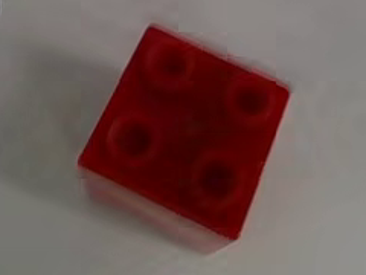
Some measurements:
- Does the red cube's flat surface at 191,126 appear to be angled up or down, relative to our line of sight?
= up
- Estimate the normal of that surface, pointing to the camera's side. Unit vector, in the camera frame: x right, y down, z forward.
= x=-0.02, y=-0.18, z=-0.98
